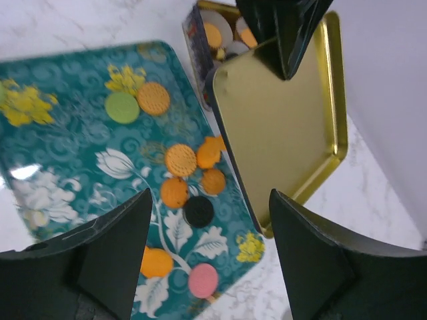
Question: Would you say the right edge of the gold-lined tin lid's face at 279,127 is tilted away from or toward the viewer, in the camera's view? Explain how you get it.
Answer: Normal (right, down, forward): x=0.64, y=0.17, z=-0.74
Result: away

